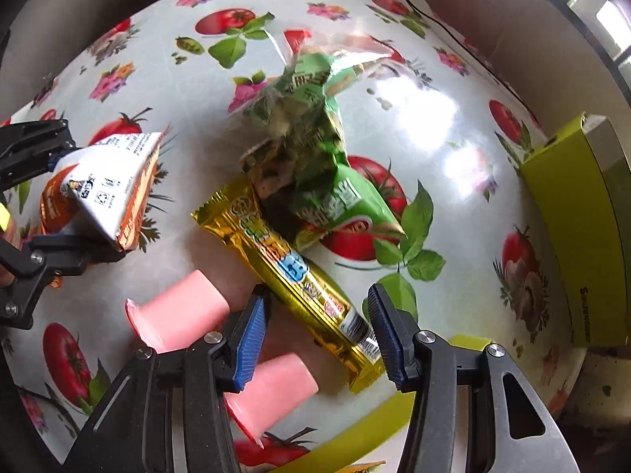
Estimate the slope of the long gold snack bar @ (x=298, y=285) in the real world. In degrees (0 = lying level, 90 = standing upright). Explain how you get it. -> Ends: upper (x=217, y=192); lower (x=385, y=370)
Axis, lower to upper (right, down, forward): x=-0.68, y=-0.73, z=0.04
Up: x=0.16, y=-0.21, z=-0.96
Result: 0°
